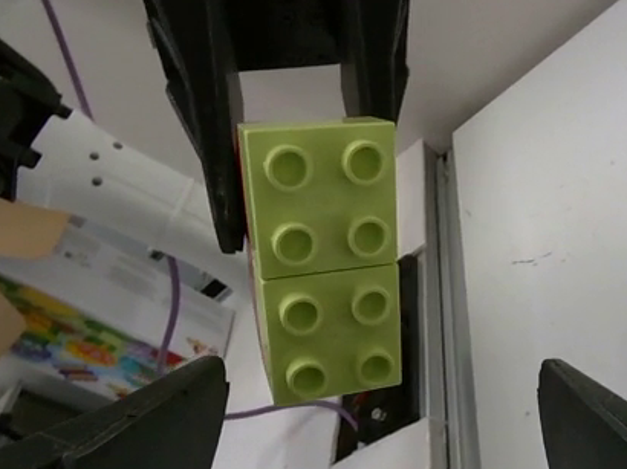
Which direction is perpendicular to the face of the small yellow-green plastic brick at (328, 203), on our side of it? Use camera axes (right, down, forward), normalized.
[0.09, 0.15, -0.98]
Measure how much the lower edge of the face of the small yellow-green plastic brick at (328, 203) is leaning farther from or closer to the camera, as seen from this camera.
6 degrees farther from the camera
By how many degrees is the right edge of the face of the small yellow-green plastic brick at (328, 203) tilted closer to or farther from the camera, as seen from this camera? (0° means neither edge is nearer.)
7 degrees farther from the camera
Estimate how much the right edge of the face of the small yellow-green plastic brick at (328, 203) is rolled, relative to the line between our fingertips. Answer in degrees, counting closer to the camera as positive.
-14
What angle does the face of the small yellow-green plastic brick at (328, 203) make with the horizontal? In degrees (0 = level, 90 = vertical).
78 degrees
